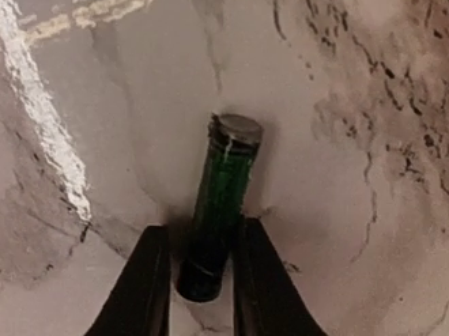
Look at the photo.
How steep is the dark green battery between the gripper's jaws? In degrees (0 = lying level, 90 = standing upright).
0 deg
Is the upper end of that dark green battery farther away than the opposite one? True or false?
False
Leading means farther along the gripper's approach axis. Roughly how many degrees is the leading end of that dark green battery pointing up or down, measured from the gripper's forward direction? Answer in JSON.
{"direction": "up", "degrees": 71}
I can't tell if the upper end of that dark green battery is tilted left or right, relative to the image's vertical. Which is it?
Right
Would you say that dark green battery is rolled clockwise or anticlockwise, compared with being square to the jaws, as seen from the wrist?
Clockwise
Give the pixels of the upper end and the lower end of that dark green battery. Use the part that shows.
(240, 115) and (195, 302)
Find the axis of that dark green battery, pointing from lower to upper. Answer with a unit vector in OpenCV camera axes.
[0.20, -0.88, -0.43]
